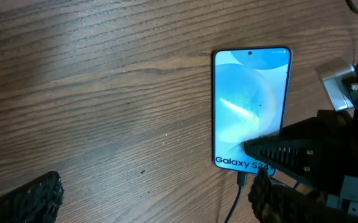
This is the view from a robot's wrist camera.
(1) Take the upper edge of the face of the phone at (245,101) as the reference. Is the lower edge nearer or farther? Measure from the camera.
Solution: Farther
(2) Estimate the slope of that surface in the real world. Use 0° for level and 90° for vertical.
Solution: 44 degrees
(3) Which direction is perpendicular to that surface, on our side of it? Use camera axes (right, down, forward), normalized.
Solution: (-0.21, 0.37, -0.90)
